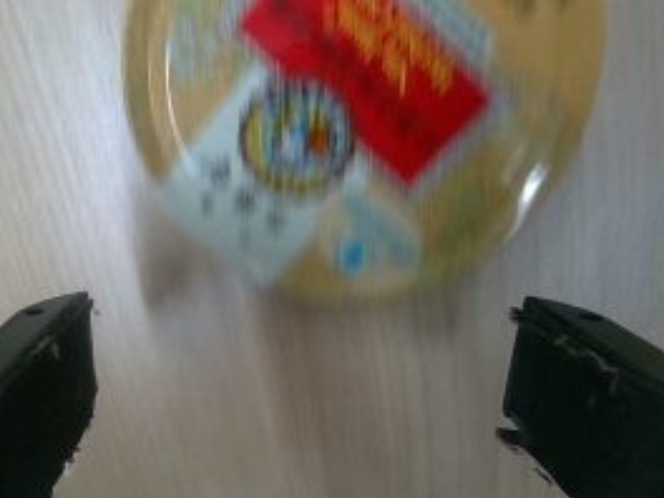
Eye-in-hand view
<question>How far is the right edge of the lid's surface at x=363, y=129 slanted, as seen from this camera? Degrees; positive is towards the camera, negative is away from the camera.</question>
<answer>-5</answer>
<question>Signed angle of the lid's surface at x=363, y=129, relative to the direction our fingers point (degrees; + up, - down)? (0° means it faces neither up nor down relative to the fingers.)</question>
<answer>-2</answer>
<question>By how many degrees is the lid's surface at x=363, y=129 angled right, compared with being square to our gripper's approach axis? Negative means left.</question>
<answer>-6</answer>
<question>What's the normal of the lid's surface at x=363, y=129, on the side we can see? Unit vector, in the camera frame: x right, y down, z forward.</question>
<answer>[0.04, 0.24, -0.97]</answer>
